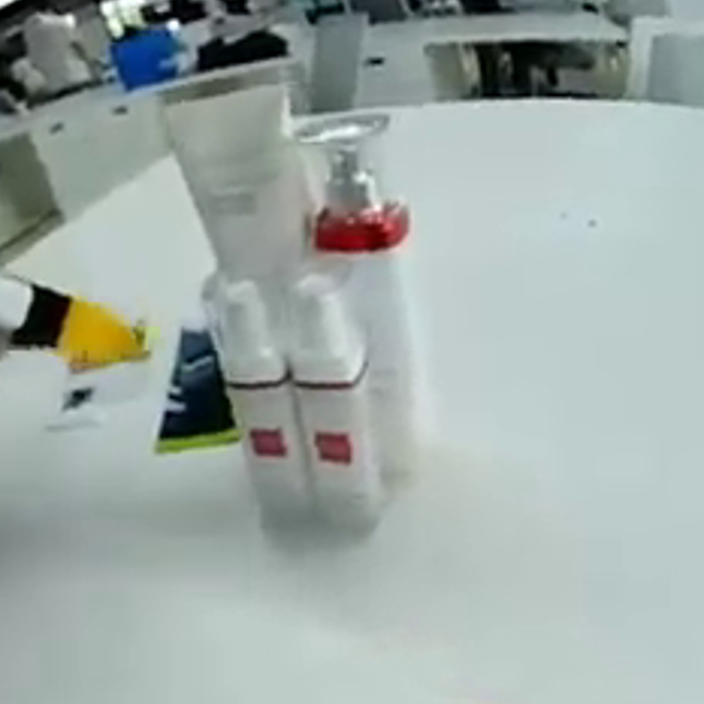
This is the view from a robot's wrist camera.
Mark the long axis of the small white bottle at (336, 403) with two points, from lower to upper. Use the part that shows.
(355, 531) and (310, 275)
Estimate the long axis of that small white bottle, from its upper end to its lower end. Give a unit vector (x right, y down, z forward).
[0.15, 0.89, 0.43]
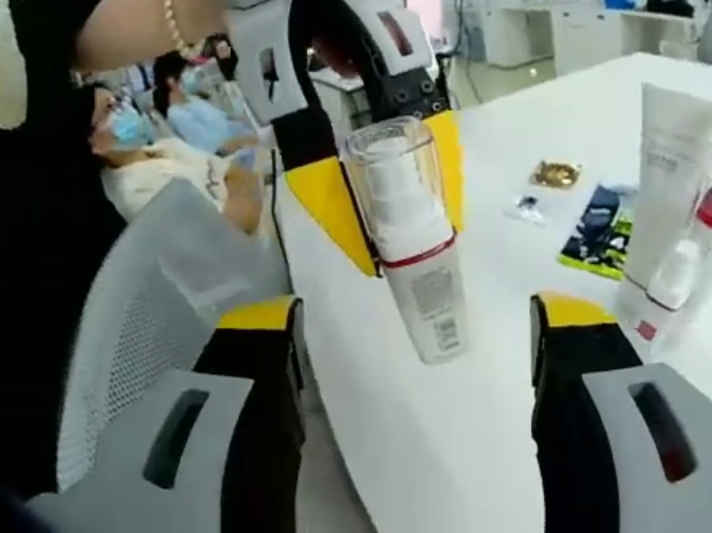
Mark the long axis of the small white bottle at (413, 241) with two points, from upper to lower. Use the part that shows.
(384, 120) and (444, 361)
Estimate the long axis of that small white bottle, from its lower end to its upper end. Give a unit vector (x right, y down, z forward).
[-0.28, -0.76, -0.59]
